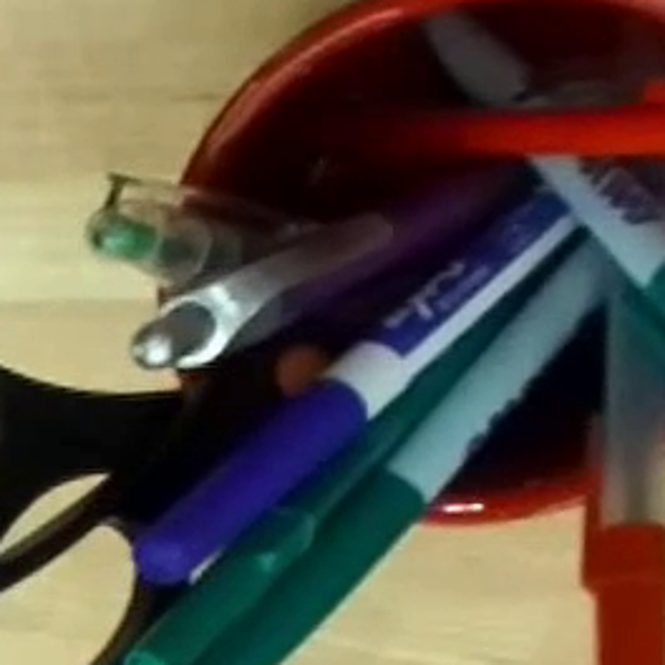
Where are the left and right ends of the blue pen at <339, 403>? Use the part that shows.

<144, 579> and <562, 202>

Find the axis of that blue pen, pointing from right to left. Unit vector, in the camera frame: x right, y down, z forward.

x=-0.52, y=0.52, z=-0.68

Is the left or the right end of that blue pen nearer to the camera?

left

